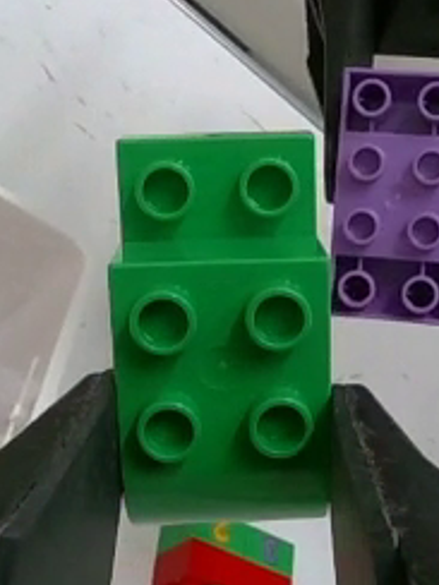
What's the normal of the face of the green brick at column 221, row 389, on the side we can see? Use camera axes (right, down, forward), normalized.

(-0.04, 0.12, -0.99)

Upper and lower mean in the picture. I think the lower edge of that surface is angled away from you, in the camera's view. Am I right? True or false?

true

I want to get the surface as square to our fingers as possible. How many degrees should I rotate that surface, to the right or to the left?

turn it to the left by 1 degree

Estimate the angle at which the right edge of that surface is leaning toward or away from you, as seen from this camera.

toward me by 2 degrees

